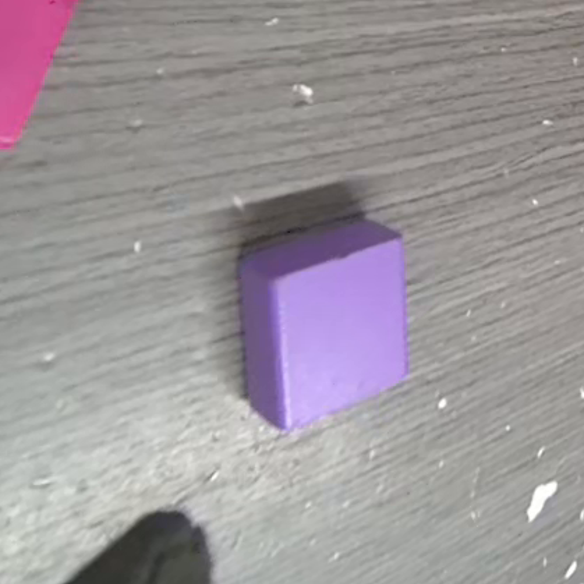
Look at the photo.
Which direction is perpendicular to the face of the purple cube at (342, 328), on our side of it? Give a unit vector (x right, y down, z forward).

x=0.46, y=0.29, z=-0.84

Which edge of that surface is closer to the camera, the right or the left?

The left edge.

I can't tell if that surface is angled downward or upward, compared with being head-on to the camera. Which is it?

Downward.

